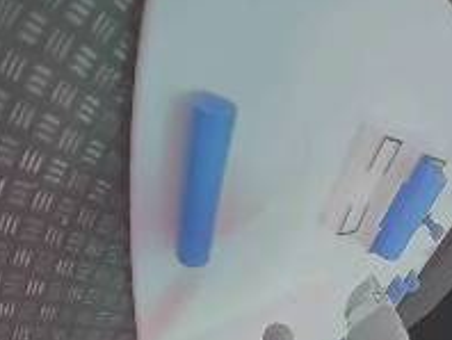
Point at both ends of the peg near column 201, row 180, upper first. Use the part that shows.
column 218, row 94 and column 190, row 266

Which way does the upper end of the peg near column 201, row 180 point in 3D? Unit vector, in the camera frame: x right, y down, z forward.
[0.21, -0.86, -0.46]

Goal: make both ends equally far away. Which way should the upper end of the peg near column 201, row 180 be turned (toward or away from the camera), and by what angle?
Turn it away from the camera by 31°

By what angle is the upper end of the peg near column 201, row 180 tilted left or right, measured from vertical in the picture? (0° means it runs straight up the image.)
Right by 9°

